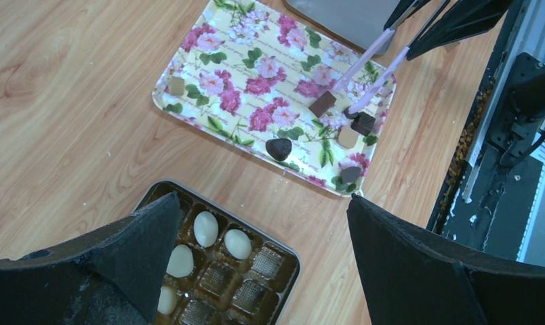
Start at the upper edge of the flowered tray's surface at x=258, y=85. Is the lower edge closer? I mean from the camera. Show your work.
Normal (right, down, forward): (0.19, -0.23, -0.95)
Result: Yes.
